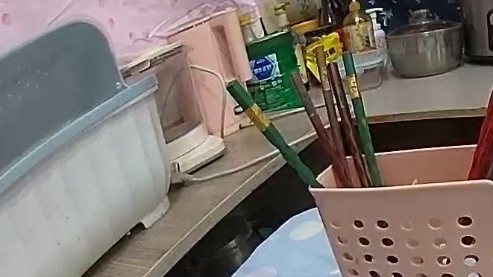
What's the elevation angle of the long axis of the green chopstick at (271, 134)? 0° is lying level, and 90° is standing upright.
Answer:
69 degrees
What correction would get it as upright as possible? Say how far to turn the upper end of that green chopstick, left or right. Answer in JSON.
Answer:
{"turn": "right", "degrees": 21}
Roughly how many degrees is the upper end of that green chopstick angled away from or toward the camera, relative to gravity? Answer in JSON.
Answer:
{"direction": "toward", "degrees": 3}
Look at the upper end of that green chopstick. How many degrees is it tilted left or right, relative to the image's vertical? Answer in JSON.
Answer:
{"direction": "left", "degrees": 39}
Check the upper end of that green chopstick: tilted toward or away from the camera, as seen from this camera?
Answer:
toward
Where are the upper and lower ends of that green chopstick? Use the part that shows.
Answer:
(230, 80) and (315, 186)
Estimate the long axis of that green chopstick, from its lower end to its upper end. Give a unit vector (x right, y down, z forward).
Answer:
(-0.65, -0.72, -0.24)
